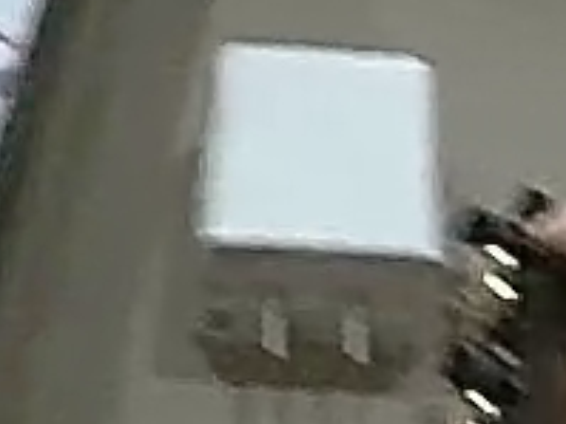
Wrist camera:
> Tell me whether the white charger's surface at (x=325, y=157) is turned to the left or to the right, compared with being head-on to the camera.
Right.
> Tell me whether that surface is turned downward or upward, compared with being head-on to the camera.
Up.
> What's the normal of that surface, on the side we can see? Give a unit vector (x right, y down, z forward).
x=0.08, y=-0.72, z=-0.69
